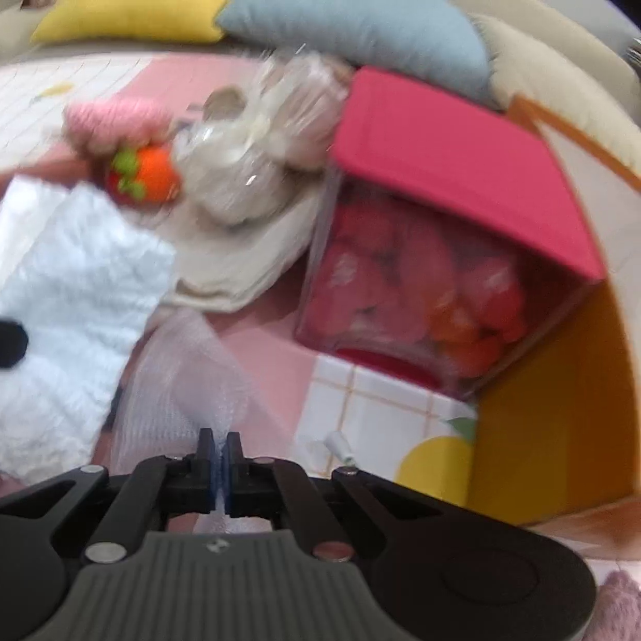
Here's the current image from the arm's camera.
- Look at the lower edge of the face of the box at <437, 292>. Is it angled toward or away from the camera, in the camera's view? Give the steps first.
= Normal (right, down, forward): x=-0.22, y=0.74, z=-0.64
Result: Away.
